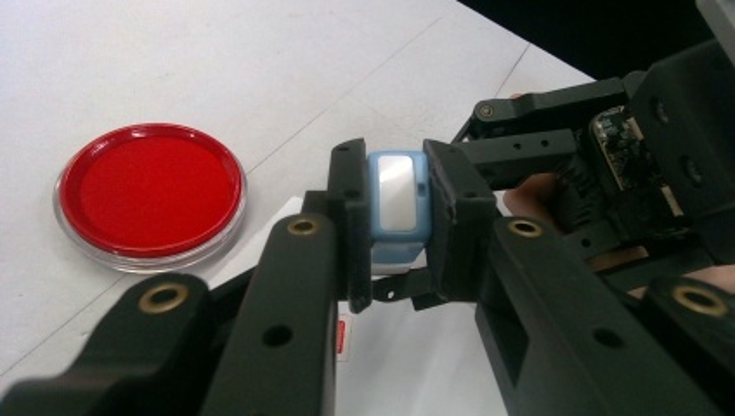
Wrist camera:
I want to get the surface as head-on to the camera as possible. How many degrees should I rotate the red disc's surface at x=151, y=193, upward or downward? Turn it downward by 35°.
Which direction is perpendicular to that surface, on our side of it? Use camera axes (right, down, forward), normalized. (0.29, -0.54, -0.79)
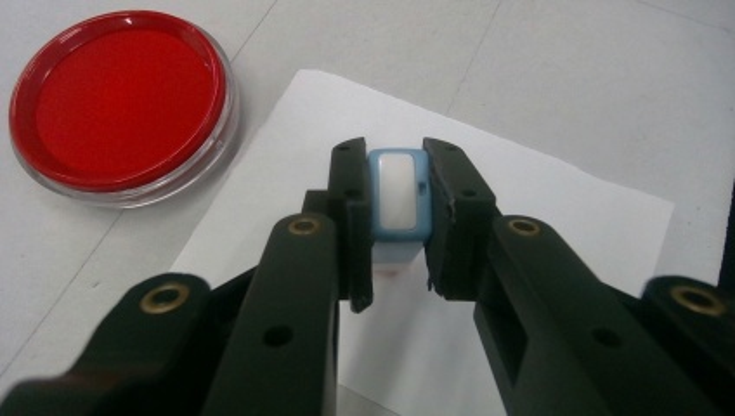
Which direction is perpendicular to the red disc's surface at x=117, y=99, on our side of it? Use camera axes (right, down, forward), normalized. (0.00, -0.31, -0.95)
